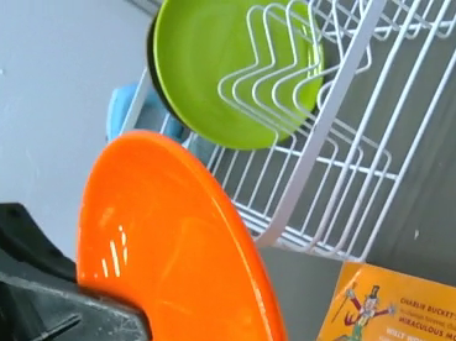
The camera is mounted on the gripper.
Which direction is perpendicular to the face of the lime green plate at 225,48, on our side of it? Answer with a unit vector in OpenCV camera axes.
x=0.23, y=0.05, z=-0.97

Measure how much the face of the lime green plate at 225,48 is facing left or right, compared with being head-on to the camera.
right by 13°

